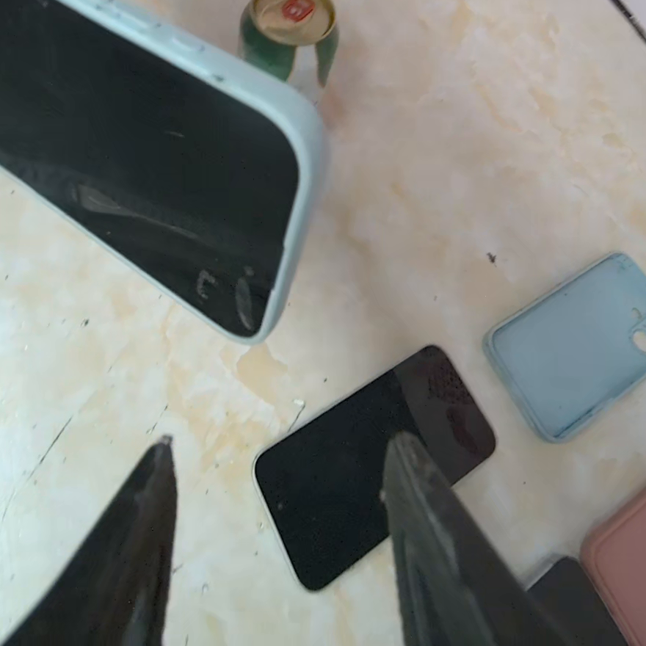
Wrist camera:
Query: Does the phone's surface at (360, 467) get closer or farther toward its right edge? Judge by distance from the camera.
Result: Farther.
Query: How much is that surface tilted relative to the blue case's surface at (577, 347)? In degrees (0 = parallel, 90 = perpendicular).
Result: 2°.
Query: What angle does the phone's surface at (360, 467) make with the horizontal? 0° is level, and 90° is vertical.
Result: 1°.
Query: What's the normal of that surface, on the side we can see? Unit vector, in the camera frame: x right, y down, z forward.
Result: (0.23, -0.26, -0.94)
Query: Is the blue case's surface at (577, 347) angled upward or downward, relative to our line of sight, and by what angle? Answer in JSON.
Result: {"direction": "up", "degrees": 18}
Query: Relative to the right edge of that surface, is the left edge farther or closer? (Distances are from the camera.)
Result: Closer.
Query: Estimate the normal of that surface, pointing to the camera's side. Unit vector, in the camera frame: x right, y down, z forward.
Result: (0.20, -0.25, -0.95)
